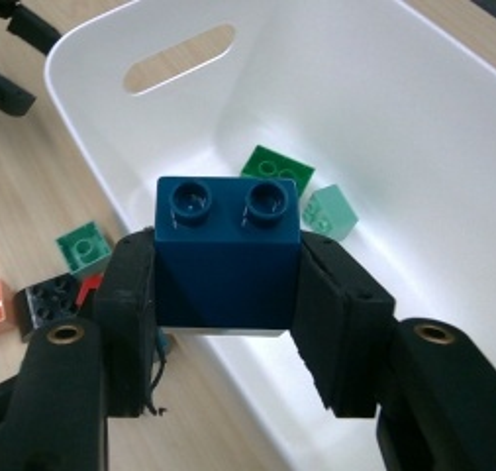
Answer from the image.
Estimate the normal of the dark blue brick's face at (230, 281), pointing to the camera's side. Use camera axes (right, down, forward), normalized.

x=0.07, y=0.38, z=-0.92

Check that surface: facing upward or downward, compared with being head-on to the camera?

down

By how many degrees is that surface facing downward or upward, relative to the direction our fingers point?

down by 4°

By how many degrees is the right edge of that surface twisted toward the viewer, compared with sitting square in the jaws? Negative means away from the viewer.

4

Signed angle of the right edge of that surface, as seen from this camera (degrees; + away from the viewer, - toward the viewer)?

2

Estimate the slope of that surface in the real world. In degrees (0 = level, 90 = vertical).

49°

